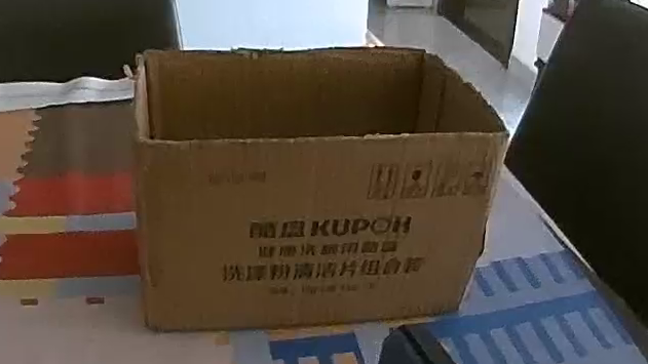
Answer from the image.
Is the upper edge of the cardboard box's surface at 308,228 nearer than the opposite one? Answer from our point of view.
yes
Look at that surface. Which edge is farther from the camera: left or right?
right
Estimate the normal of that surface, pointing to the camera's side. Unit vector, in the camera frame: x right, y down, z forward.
x=0.20, y=0.54, z=-0.82
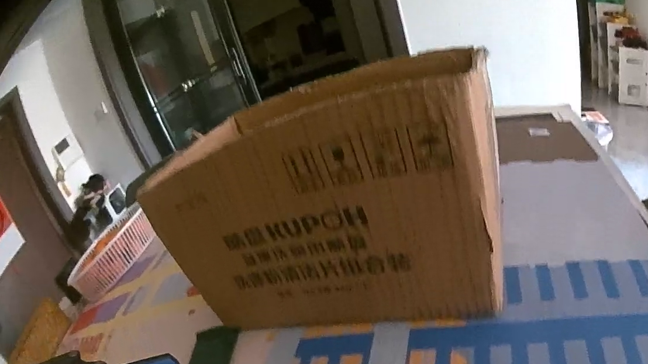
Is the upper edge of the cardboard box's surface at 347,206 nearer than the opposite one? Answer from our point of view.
yes
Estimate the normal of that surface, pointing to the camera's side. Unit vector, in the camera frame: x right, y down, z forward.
x=-0.35, y=0.49, z=-0.80
